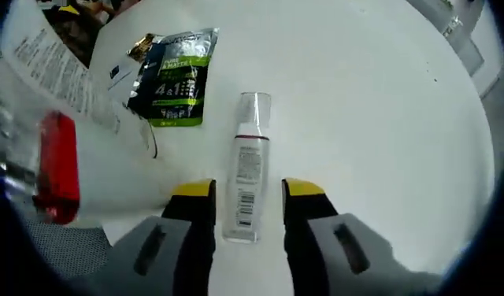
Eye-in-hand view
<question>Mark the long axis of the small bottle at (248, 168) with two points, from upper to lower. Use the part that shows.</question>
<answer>(255, 92) and (241, 242)</answer>
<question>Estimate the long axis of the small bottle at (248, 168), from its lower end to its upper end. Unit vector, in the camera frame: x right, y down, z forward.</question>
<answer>(0.09, -0.96, 0.26)</answer>
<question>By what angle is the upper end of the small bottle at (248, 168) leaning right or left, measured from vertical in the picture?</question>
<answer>6 degrees right</answer>
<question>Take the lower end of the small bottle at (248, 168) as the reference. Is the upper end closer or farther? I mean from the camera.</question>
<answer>farther</answer>
